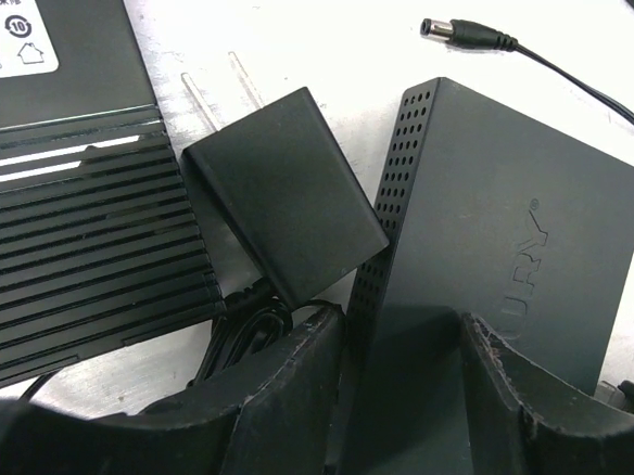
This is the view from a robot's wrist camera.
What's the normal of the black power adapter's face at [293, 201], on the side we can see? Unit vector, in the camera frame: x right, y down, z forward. (0.24, 0.09, -0.97)
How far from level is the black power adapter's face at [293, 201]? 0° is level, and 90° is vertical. 1°
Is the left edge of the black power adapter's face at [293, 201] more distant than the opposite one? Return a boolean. False
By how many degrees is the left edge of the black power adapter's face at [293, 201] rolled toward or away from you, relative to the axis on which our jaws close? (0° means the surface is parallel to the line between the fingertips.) Toward me by 26°
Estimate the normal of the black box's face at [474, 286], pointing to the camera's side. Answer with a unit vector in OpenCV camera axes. (0.23, 0.08, -0.97)
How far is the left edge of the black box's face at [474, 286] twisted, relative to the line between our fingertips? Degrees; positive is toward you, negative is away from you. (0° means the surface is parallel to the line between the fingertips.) 25
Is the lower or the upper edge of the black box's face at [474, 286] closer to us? The upper edge
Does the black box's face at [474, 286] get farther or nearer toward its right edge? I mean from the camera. Farther
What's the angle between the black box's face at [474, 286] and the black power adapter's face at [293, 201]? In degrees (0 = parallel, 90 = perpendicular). 1°
